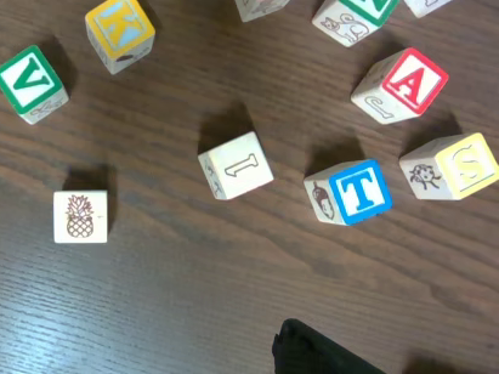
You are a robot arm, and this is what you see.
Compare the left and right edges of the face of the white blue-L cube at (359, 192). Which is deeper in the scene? Right.
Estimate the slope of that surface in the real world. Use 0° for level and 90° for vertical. 1°.
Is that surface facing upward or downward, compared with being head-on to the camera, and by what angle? 0°.
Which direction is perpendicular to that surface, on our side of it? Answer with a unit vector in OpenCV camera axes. [0.31, -0.02, -0.95]
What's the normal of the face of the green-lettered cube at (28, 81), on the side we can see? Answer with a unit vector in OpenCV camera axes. [0.32, -0.02, -0.95]
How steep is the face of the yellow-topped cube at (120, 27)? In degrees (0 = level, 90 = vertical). 1°.
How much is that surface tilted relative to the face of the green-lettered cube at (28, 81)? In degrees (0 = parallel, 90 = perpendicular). 1°.
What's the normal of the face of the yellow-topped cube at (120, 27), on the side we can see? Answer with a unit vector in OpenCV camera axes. [0.34, 0.00, -0.94]
